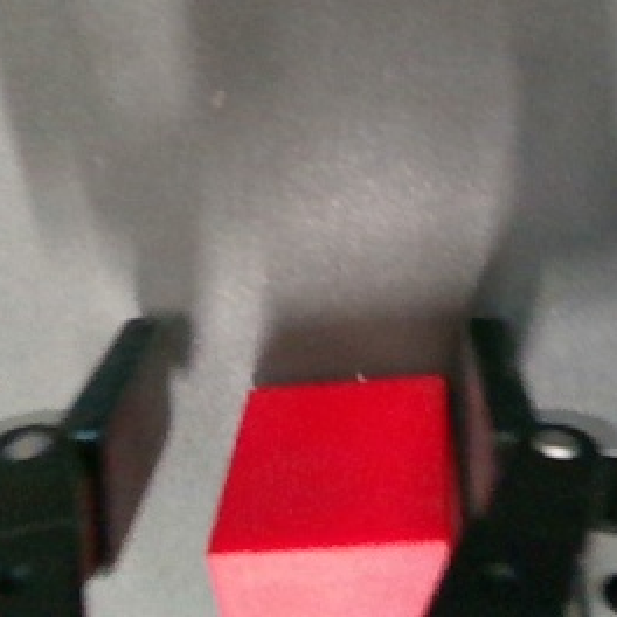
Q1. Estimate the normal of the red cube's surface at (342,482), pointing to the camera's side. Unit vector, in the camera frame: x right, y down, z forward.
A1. [-0.10, -0.84, -0.54]

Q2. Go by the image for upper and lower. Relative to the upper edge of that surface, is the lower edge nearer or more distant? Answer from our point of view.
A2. Nearer.

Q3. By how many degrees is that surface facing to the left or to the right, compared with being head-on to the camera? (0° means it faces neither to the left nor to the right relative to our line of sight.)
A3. 7° left.

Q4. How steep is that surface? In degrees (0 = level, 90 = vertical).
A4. 89°.

